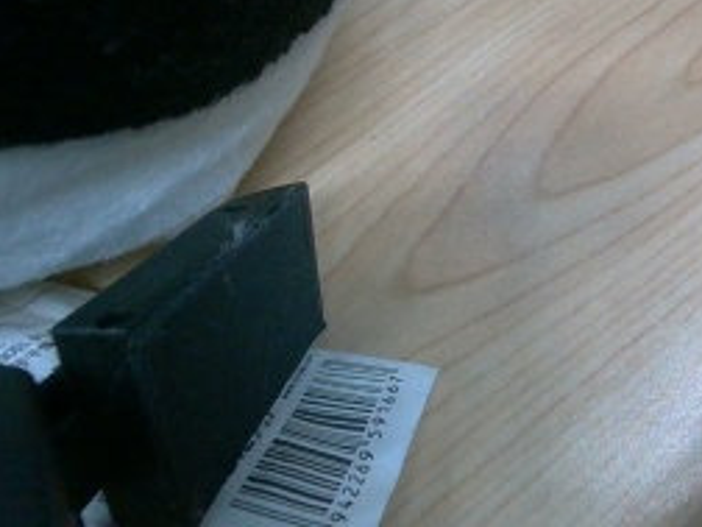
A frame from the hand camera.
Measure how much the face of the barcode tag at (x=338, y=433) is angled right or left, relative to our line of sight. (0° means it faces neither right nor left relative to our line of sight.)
left by 11 degrees
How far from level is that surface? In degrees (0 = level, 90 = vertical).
3 degrees
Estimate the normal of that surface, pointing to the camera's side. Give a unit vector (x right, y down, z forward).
[-0.18, -0.37, -0.91]
